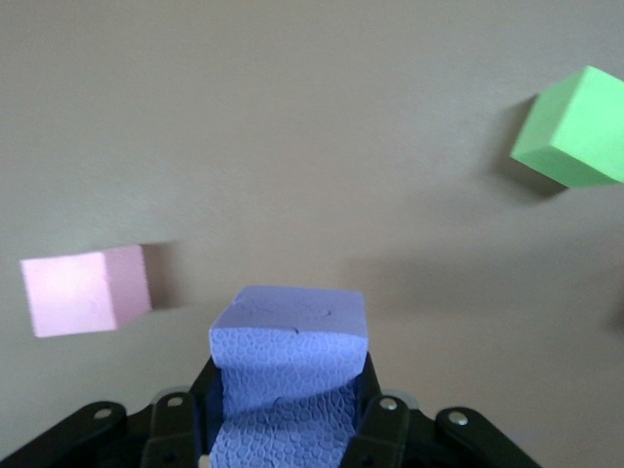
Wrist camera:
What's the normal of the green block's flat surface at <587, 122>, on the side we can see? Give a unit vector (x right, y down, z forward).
[-0.05, 0.08, -1.00]

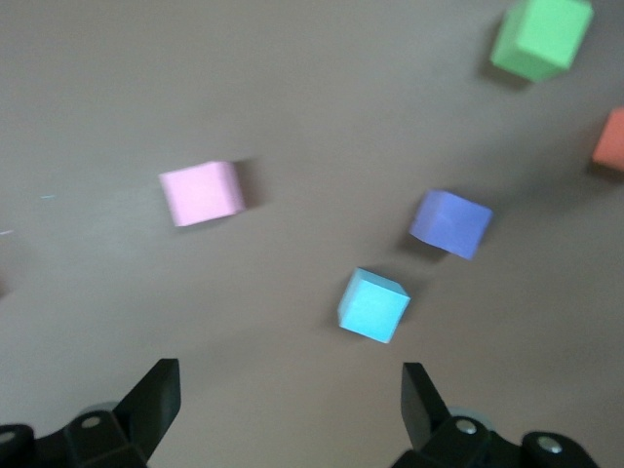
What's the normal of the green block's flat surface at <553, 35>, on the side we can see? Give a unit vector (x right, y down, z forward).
[-0.02, 0.18, -0.98]

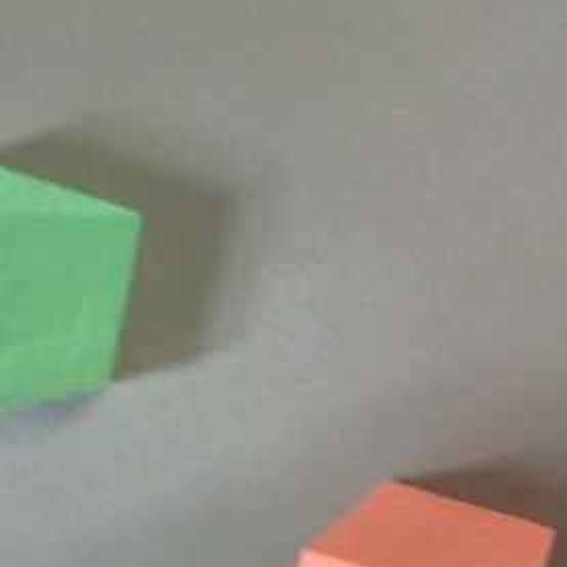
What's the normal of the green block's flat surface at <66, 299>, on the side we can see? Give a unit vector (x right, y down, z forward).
[0.87, 0.27, -0.41]

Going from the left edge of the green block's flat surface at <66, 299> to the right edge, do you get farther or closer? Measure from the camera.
Farther.

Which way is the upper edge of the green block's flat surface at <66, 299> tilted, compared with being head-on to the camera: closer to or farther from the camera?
Closer to the camera.

